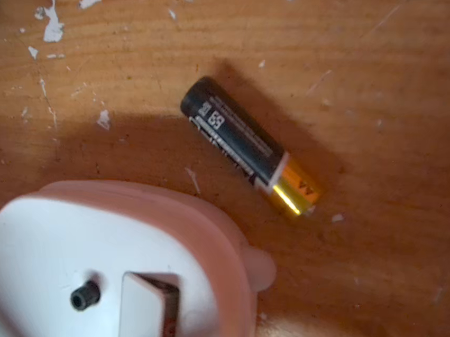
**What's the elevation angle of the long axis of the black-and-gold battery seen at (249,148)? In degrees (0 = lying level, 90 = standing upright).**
0 degrees

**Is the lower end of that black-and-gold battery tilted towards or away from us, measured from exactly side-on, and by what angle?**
9 degrees towards

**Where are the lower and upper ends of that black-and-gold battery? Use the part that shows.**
(310,212) and (191,87)

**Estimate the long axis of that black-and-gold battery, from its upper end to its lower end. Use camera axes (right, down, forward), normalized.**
[0.68, 0.71, -0.16]

